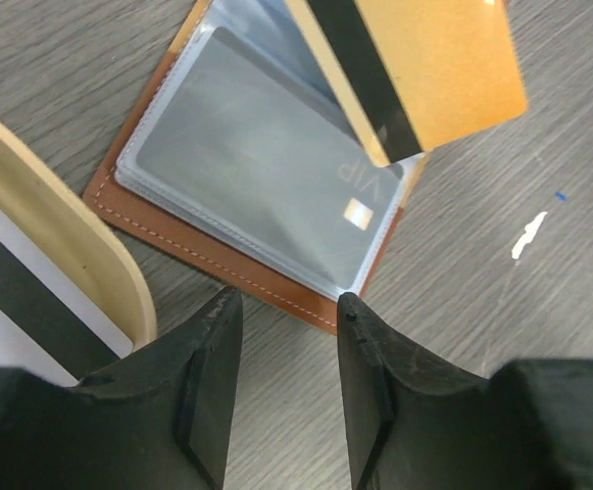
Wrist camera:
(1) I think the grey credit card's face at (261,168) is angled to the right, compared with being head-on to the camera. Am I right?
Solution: yes
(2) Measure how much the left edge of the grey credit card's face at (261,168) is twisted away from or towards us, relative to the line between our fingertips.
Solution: 21 degrees towards us
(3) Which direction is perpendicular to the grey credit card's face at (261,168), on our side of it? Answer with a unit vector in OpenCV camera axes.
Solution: (0.36, 0.04, -0.93)
